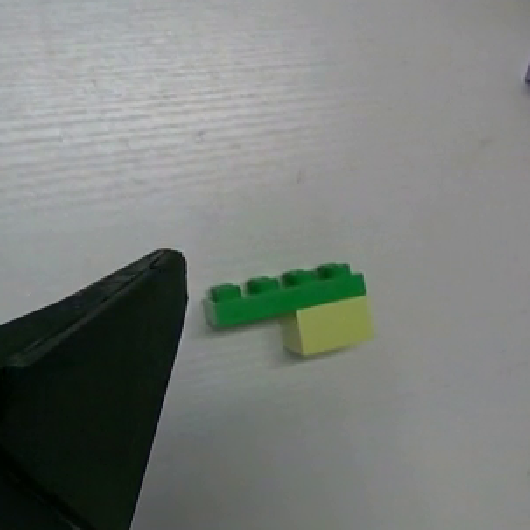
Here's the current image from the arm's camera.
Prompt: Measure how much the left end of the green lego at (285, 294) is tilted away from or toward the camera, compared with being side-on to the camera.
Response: toward by 13 degrees

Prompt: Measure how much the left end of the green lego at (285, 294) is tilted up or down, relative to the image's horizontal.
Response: down by 14 degrees

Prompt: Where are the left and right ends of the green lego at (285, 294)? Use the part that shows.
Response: (205, 314) and (362, 275)

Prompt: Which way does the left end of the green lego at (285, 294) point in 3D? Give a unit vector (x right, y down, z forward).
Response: (-0.96, 0.21, -0.21)

